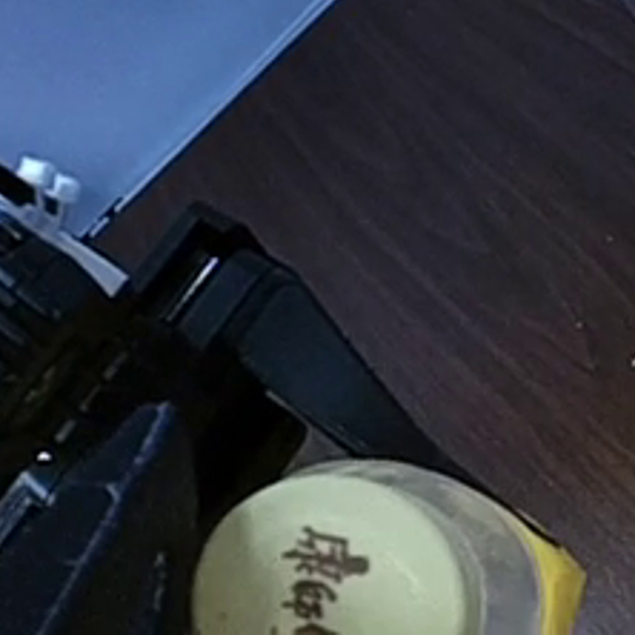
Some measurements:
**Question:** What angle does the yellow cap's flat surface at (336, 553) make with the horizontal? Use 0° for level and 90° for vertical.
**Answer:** 21 degrees

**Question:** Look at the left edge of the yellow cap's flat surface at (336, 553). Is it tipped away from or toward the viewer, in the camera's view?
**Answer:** away

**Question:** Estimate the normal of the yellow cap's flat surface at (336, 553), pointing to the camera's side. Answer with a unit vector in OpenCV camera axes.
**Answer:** (-0.20, -0.31, -0.93)

